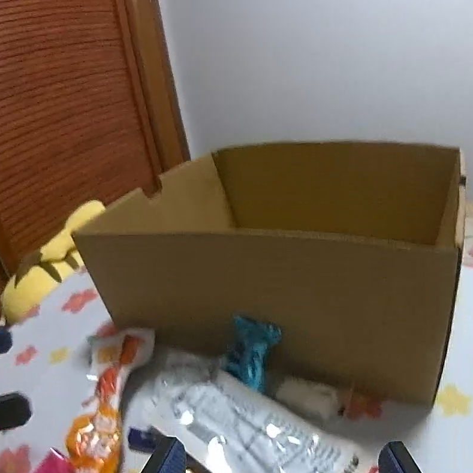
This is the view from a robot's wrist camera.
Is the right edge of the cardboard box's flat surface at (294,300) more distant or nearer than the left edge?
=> Nearer.
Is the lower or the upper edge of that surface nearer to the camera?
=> Upper.
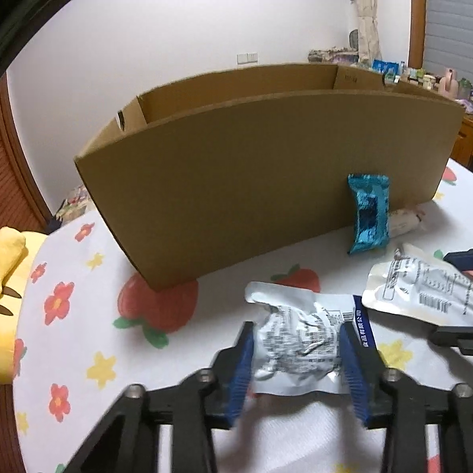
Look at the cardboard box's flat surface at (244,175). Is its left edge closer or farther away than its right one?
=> Closer.
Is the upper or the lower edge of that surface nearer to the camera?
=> Upper.
